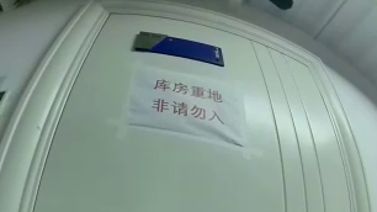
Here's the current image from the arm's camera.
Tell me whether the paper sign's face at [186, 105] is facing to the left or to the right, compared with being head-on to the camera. right
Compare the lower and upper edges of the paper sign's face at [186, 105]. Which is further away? upper
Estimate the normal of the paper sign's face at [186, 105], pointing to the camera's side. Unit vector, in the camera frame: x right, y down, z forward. [0.25, -0.68, -0.69]
